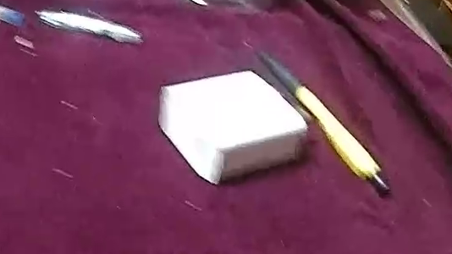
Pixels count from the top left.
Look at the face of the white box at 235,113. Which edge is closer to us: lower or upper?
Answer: The lower edge
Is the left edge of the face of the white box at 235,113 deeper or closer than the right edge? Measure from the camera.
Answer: Closer
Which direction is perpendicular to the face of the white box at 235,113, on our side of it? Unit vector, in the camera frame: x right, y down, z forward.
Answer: [0.20, -0.76, -0.62]
